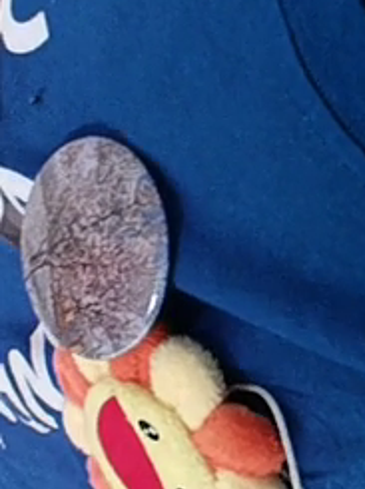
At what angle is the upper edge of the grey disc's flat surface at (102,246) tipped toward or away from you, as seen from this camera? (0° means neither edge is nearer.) 6 deg toward me
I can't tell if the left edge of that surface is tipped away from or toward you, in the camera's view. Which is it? away from me
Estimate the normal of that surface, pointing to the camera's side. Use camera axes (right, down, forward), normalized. [-0.58, 0.08, -0.81]
